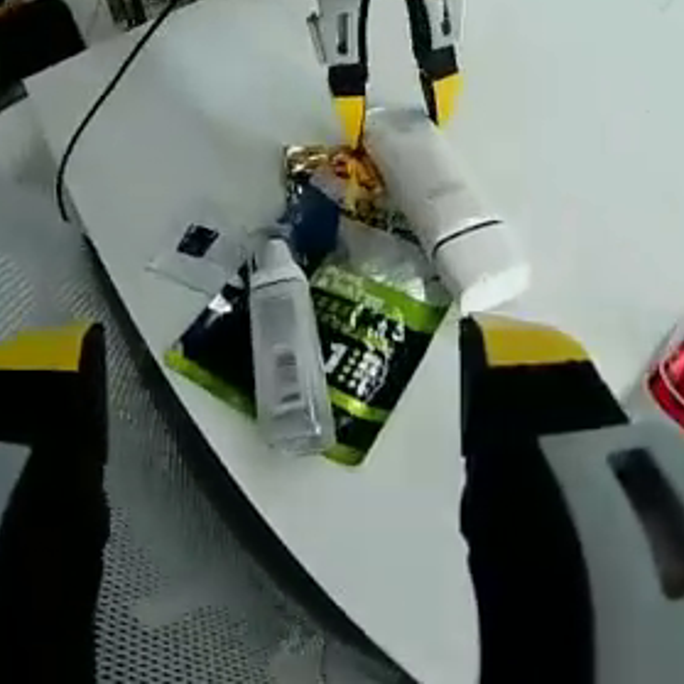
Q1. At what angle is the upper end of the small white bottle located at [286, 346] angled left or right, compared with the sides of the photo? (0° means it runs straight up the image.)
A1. 8 deg left

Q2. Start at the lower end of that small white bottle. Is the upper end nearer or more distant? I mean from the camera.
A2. more distant

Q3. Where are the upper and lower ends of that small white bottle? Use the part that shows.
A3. [271, 236] and [302, 454]

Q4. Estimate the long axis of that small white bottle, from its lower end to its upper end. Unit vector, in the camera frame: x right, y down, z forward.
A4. [-0.19, -0.83, 0.53]

